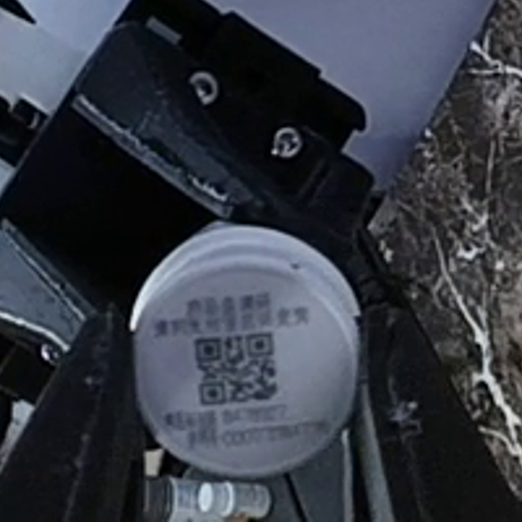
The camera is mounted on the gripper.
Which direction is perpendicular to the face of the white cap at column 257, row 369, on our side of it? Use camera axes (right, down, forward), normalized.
(0.06, 0.36, -0.93)
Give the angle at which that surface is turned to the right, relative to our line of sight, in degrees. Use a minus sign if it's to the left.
4
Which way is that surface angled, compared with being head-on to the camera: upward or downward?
down
